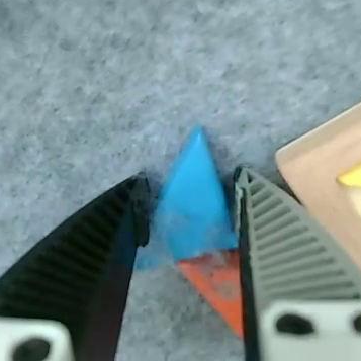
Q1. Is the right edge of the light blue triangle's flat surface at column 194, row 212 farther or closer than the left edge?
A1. closer

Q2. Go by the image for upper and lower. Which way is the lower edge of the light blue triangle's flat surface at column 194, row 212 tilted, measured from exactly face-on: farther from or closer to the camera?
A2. farther

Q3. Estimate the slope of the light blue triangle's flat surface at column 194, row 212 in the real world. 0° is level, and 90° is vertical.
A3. 10°

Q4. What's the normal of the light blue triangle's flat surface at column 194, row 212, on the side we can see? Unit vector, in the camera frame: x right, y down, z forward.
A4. [-0.17, 0.41, -0.90]

